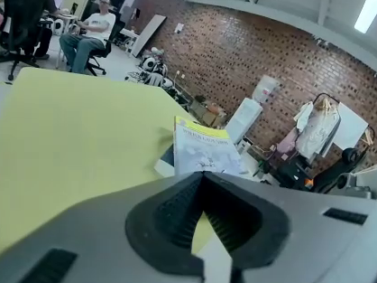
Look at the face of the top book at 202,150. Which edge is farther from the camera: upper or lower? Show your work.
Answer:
Normal (right, down, forward): x=0.42, y=-0.70, z=-0.58
Result: Upper
